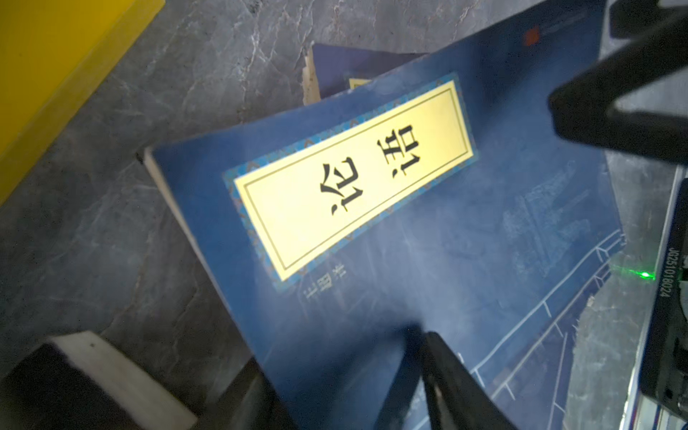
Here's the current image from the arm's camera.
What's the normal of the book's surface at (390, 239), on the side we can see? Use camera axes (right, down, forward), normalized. x=0.38, y=0.00, z=-0.92
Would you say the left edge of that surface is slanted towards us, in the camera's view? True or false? true
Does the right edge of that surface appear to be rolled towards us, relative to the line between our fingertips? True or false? false
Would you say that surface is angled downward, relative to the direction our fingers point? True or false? false
